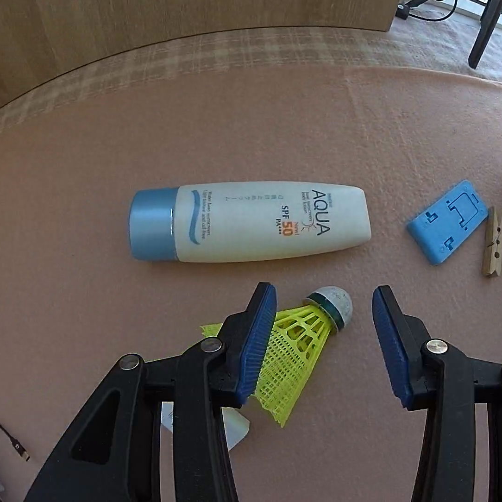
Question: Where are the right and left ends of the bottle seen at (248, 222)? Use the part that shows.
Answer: (369, 217) and (128, 227)

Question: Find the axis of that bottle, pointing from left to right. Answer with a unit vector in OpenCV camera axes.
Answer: x=1.00, y=-0.06, z=0.03

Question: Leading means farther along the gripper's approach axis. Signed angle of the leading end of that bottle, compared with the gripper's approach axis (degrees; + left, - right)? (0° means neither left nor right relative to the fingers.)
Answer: -74

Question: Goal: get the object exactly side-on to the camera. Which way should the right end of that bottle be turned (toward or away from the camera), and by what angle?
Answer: Turn it toward the camera by 2°.

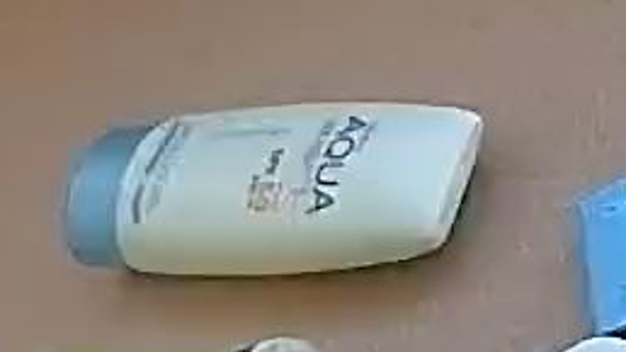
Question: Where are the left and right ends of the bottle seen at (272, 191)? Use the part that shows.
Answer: (64, 206) and (482, 178)

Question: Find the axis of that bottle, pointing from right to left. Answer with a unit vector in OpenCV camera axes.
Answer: x=-0.74, y=0.04, z=0.67

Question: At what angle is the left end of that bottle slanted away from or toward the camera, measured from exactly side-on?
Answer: Away from the camera by 45°.

